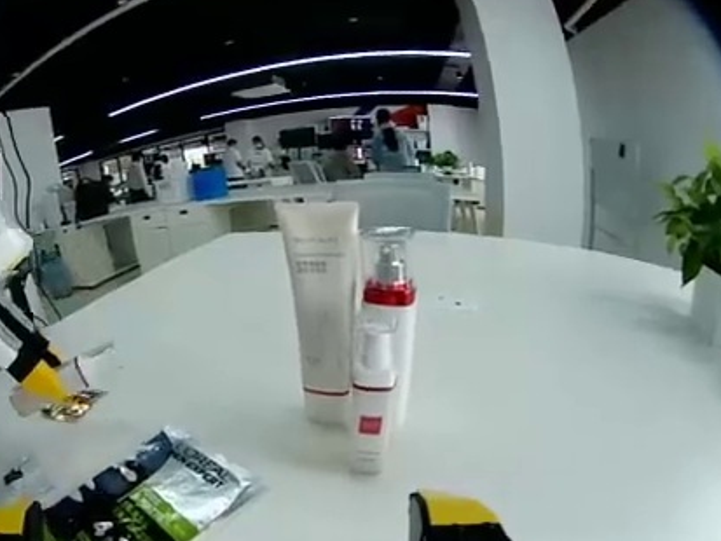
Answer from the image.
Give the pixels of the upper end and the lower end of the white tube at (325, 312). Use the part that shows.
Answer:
(319, 201) and (324, 424)
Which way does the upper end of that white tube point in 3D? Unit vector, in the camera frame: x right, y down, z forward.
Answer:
[0.00, -0.97, -0.22]
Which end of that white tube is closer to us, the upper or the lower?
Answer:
Upper
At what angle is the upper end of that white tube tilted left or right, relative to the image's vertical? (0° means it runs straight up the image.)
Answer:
1° left
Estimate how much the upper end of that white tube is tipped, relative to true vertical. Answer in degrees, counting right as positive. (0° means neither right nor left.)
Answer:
1
